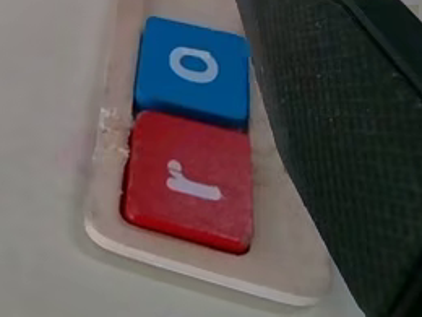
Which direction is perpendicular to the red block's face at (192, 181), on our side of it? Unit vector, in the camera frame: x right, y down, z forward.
[0.29, -0.41, -0.86]
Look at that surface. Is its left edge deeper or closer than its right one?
closer
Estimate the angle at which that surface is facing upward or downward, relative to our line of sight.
23° up
